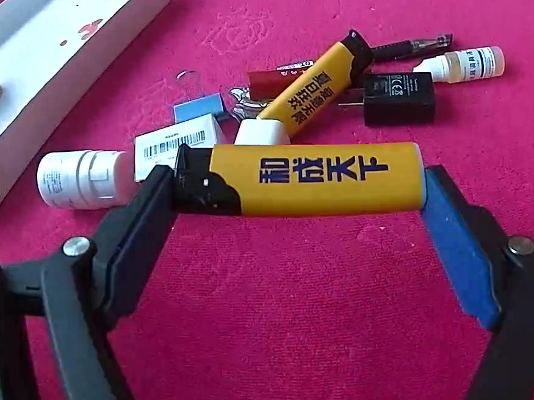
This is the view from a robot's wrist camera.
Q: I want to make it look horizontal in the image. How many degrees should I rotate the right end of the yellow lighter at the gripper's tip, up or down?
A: Turn it 1° down.
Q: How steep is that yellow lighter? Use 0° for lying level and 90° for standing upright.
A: 9°.
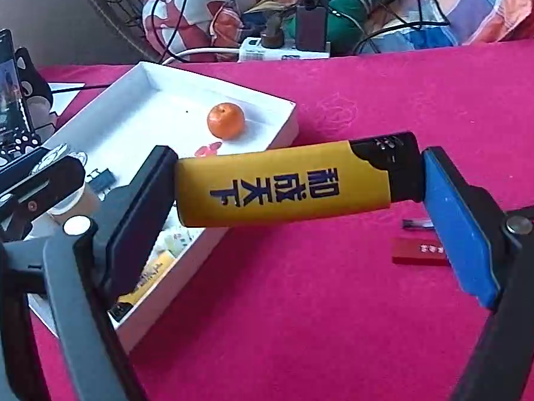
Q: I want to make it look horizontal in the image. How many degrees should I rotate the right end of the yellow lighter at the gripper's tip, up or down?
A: Turn it 8° down.
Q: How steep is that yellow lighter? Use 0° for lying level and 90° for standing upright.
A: 6°.
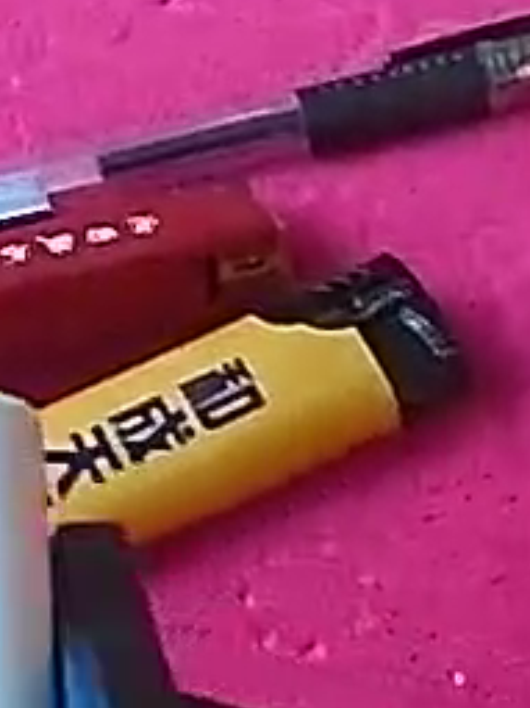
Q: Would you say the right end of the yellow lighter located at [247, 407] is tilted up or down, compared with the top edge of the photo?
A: Up.
